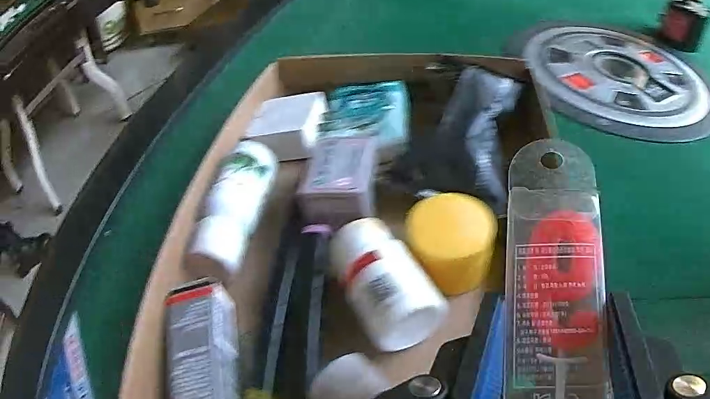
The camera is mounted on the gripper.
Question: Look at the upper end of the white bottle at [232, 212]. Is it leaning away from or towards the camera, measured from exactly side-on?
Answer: Away.

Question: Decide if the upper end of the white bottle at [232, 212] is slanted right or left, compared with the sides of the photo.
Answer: Right.

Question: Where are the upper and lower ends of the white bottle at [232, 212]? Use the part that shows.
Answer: [263, 144] and [206, 281]

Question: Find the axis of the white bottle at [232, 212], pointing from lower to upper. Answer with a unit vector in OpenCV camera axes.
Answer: (0.22, -0.77, 0.60)

